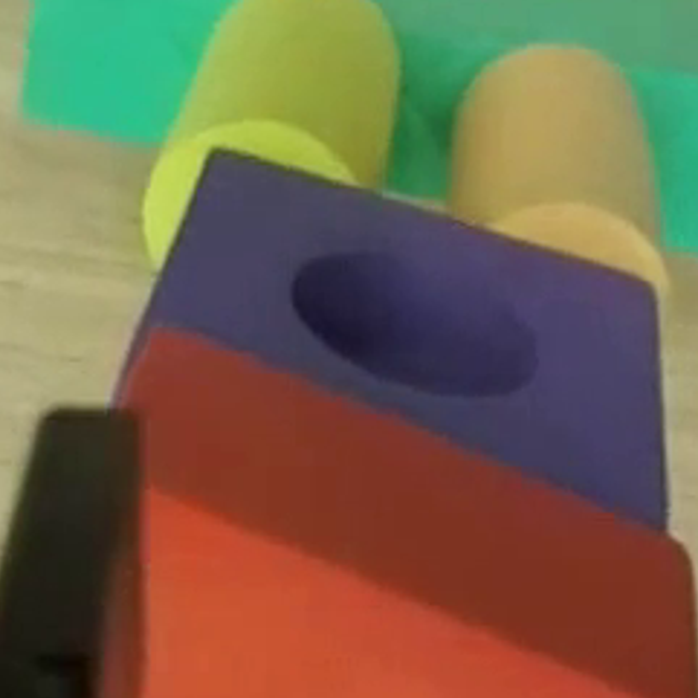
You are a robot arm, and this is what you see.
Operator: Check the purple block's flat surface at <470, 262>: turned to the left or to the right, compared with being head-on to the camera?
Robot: right
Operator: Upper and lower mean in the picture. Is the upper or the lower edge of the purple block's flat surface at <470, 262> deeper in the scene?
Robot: upper
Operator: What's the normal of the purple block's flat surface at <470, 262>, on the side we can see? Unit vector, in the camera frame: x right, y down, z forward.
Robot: (0.29, -0.82, -0.49)
